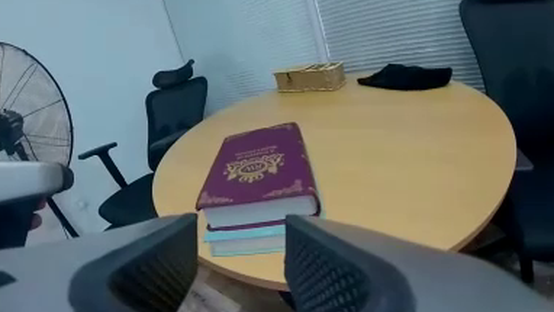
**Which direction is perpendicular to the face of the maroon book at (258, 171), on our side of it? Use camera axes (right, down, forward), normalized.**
[-0.21, -0.83, -0.52]

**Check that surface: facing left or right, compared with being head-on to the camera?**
left

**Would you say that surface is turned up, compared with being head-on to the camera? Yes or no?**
yes

